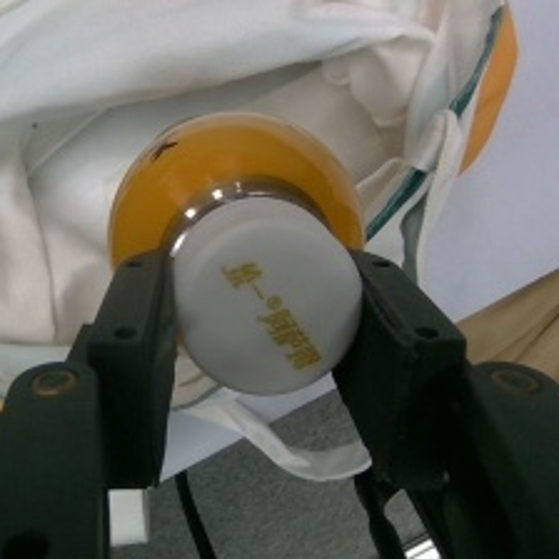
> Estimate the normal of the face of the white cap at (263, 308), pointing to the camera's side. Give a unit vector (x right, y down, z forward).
(0.11, 0.26, -0.96)
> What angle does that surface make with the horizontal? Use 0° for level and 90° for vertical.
5 degrees
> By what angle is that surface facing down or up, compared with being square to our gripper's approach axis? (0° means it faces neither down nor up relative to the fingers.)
Up by 5 degrees
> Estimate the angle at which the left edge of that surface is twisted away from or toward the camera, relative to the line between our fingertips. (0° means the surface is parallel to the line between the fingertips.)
Away from the camera by 1 degree
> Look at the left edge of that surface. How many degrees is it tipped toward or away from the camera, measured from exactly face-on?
Toward the camera by 5 degrees
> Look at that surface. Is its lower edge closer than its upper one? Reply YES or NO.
NO
